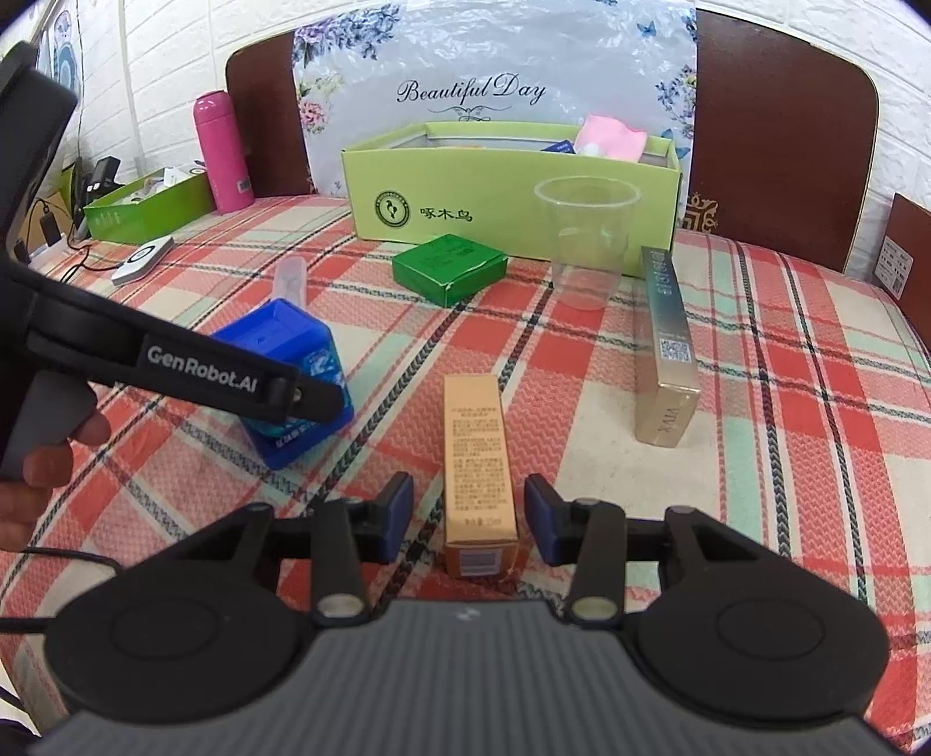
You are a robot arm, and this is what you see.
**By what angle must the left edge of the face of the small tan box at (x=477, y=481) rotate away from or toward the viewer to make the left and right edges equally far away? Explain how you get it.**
Normal (right, down, forward): [-0.05, -0.72, -0.69]
Result: turn it 2 deg toward the viewer

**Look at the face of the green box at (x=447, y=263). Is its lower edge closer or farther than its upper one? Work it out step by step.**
Normal (right, down, forward): [-0.07, -0.74, -0.67]
Result: closer

